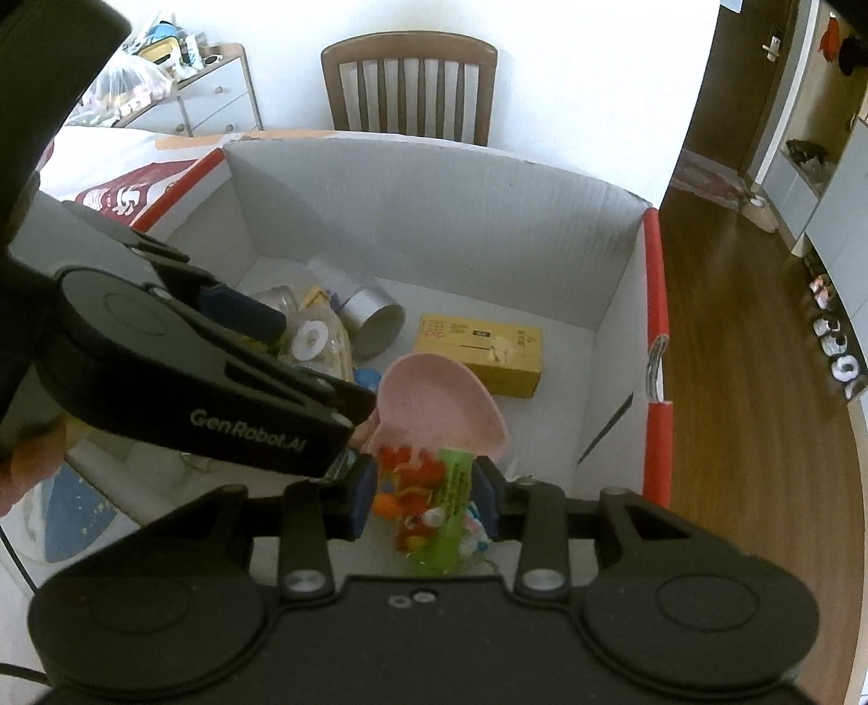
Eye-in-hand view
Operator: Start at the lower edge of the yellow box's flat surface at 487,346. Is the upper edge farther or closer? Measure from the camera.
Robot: farther
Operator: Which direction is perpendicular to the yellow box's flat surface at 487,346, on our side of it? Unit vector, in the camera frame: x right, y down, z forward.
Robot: [-0.01, -0.52, -0.85]
